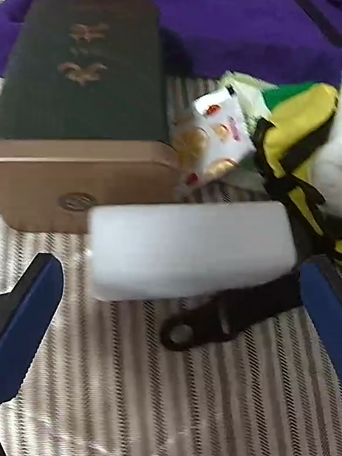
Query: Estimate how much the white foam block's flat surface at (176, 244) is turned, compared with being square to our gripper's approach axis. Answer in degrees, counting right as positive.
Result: 10
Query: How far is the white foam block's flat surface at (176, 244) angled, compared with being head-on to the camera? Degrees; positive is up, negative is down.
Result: 11
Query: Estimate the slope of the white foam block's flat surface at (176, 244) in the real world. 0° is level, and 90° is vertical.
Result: 10 degrees
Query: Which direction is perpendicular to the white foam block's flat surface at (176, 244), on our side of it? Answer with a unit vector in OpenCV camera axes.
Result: (0.12, -0.23, -0.97)
